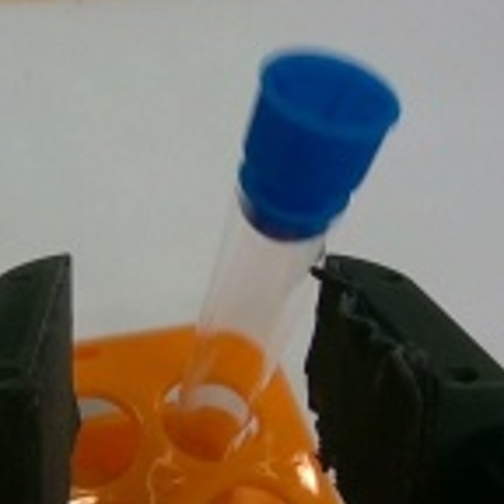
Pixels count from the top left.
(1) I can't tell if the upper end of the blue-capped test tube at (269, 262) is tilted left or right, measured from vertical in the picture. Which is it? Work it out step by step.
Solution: Ends: upper (341, 58); lower (199, 456)
Result: right
